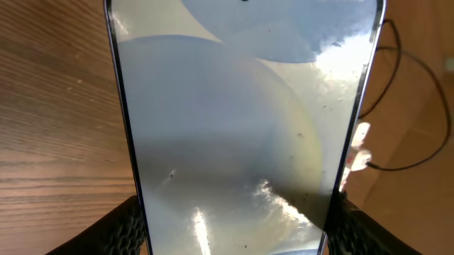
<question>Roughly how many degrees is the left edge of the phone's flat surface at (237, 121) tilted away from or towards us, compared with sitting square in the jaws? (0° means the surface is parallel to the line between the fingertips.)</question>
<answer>0°.</answer>
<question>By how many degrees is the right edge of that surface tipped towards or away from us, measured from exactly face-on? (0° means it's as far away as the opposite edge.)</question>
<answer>Away by 3°.</answer>
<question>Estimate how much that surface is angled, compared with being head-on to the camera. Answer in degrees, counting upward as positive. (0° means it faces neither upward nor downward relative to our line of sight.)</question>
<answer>-23</answer>
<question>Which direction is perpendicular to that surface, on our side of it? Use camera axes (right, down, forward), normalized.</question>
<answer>(0.00, 0.41, -0.91)</answer>
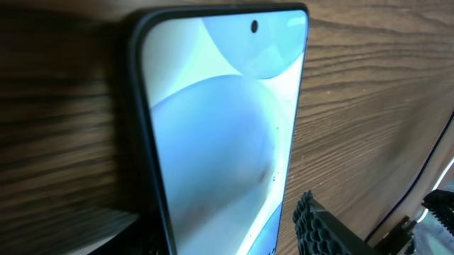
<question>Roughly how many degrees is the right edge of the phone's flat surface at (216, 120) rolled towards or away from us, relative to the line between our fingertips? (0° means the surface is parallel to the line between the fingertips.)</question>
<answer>Away by 36°.</answer>
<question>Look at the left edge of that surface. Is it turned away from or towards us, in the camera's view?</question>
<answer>Towards.</answer>
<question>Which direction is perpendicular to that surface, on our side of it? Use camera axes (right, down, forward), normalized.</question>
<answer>(0.59, 0.35, -0.73)</answer>
